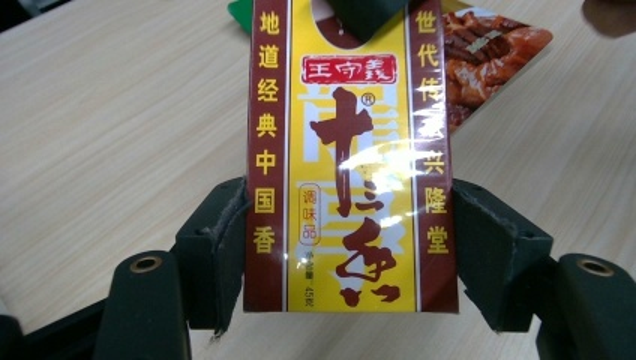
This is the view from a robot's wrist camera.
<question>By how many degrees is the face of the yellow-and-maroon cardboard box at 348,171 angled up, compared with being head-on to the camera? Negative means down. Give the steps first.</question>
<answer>Normal (right, down, forward): [-0.05, -0.16, -0.99]
Result: 10</answer>
